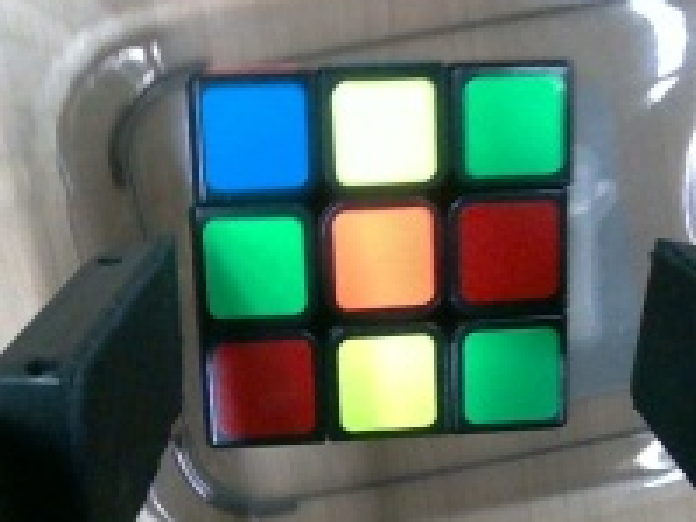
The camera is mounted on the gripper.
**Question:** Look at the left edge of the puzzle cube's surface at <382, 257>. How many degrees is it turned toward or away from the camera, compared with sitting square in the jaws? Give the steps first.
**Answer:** Normal (right, down, forward): [0.00, 0.12, -0.99]
Line between the fingertips: [1.00, 0.01, 0.02]
Result: 1 degree away

